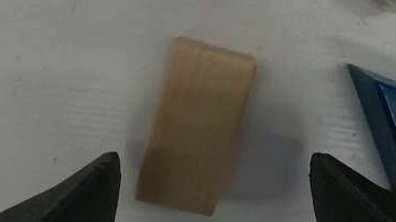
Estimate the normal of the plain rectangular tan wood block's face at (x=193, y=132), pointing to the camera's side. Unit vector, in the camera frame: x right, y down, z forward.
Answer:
[-0.05, 0.25, -0.97]
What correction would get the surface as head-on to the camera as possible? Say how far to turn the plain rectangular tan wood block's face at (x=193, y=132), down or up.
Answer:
Turn it 18 degrees up.
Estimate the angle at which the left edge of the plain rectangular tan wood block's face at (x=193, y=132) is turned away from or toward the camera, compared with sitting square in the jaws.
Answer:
0 degrees.
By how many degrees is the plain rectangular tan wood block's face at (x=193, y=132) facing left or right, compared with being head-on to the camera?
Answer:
4 degrees left.
